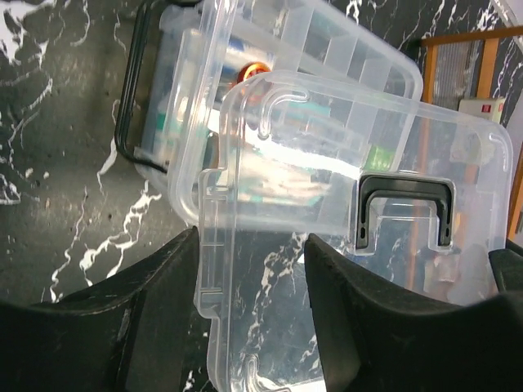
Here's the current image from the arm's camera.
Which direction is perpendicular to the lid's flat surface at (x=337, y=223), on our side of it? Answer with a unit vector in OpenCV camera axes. [0.45, 0.09, -0.89]
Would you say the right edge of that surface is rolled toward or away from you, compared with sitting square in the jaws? Away from me
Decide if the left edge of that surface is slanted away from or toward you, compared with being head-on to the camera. Toward me
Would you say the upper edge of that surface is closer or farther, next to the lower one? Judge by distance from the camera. Closer
